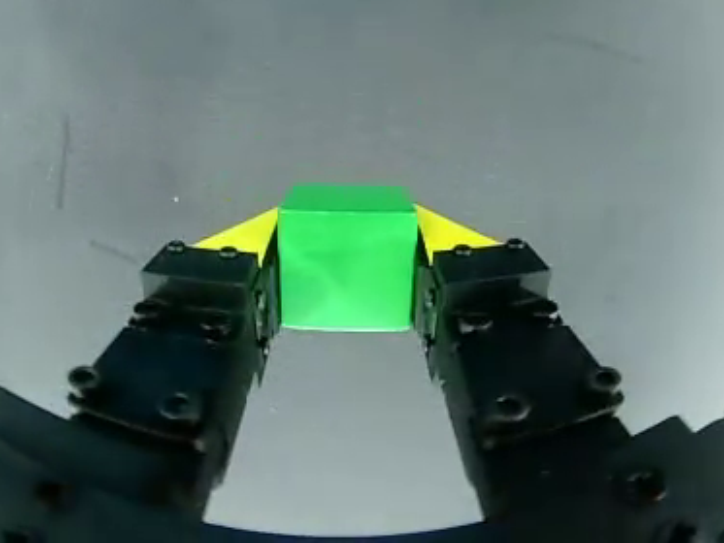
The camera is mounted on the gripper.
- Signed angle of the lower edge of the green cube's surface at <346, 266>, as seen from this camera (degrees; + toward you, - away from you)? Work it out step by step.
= Normal (right, down, forward): [0.03, 0.40, -0.92]
Result: -23
